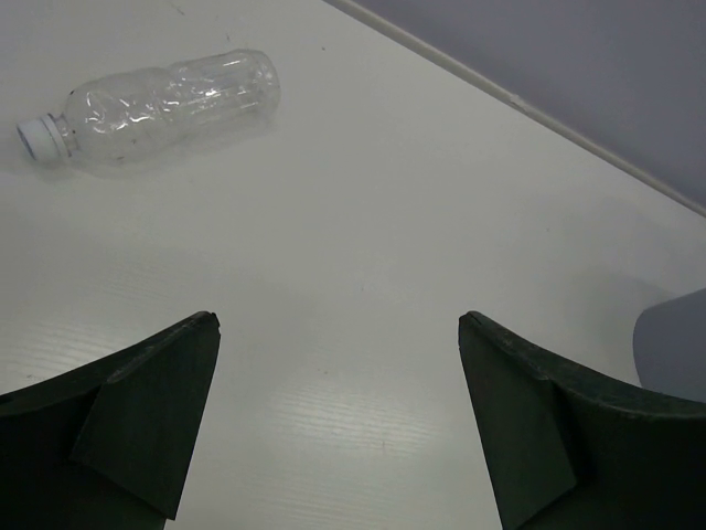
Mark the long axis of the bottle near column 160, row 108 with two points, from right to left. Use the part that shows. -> column 275, row 73 and column 26, row 149
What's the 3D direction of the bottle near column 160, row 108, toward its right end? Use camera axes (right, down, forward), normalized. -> x=0.72, y=-0.47, z=0.51
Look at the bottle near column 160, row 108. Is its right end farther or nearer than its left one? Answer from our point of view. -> farther
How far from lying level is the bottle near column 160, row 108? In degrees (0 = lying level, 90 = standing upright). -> 2 degrees
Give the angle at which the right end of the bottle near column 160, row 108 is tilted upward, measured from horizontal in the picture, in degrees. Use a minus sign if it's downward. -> 17
